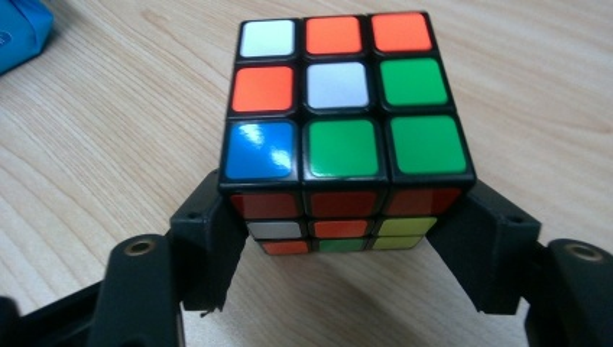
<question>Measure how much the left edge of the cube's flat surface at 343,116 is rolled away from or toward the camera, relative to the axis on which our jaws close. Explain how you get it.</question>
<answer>Normal (right, down, forward): x=-0.05, y=-0.41, z=-0.91
Line between the fingertips: x=1.00, y=0.01, z=0.01
Result: Away by 4 degrees</answer>
